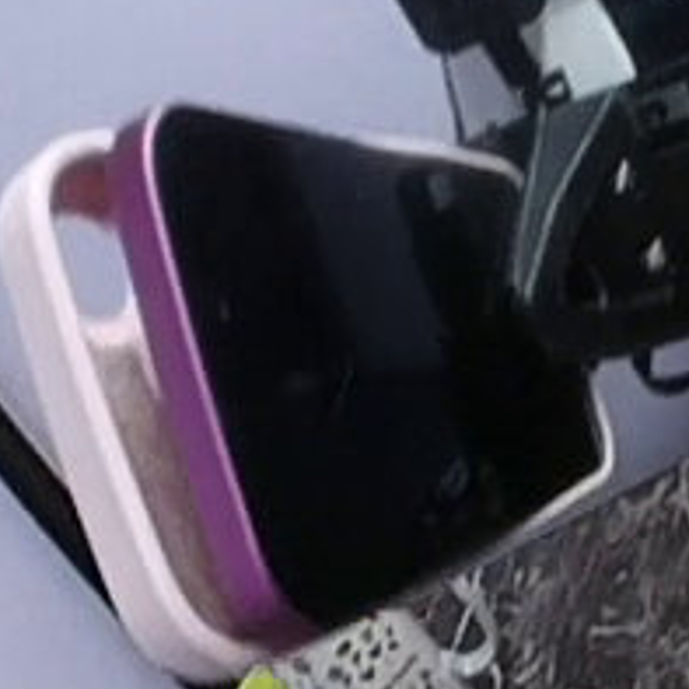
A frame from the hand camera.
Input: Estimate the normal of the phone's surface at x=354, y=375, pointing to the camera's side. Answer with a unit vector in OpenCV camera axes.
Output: [0.83, -0.31, -0.47]
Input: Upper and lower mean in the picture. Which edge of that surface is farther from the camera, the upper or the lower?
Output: upper
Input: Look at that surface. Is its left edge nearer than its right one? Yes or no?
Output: yes
